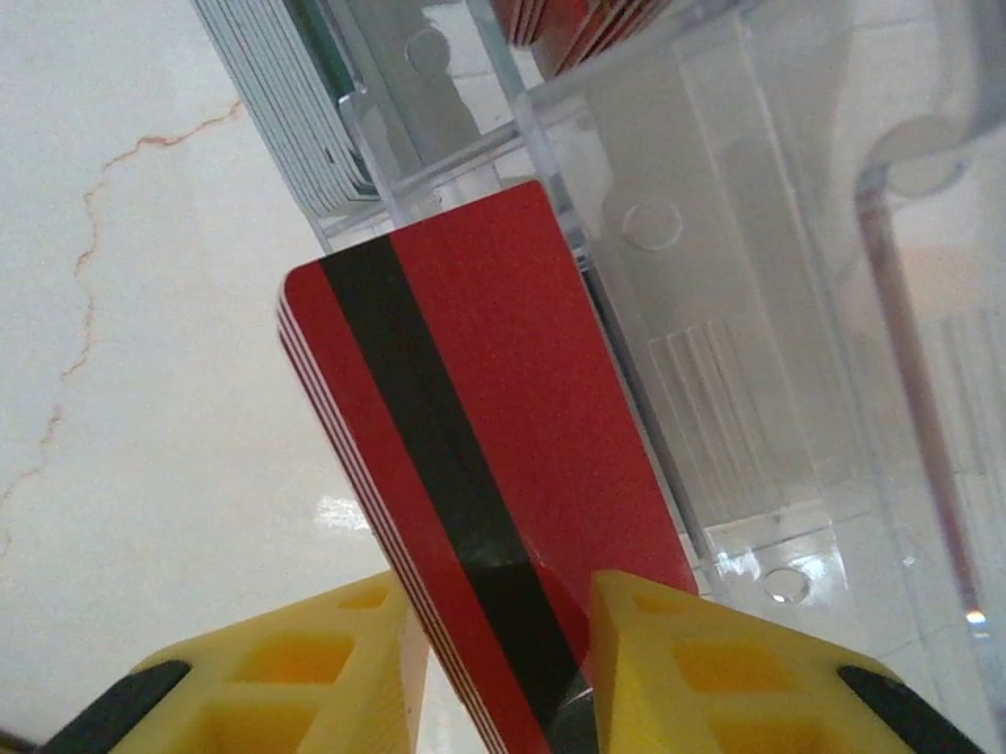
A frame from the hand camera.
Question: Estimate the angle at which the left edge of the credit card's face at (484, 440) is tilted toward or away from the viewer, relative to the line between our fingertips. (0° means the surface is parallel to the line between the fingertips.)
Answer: Toward by 24°

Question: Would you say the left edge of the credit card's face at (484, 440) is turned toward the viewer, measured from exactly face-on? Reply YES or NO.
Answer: YES

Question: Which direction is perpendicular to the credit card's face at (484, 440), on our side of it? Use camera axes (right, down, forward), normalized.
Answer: [0.40, 0.04, -0.91]

